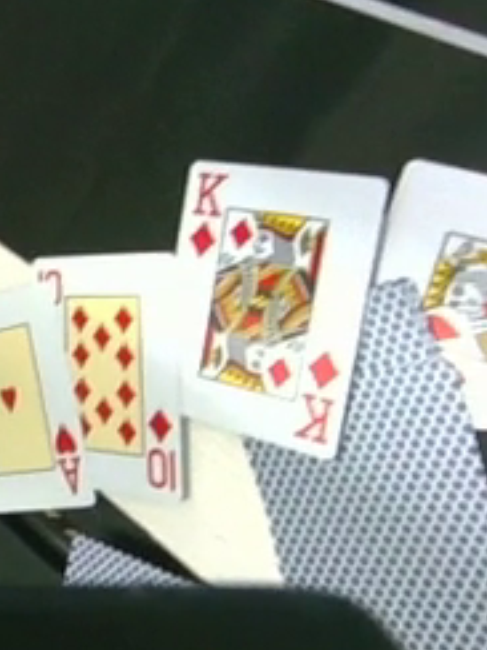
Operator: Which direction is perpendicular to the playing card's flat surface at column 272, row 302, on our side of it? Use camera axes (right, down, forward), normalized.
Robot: (-0.49, 0.03, -0.87)
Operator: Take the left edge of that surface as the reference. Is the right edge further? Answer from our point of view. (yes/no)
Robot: No
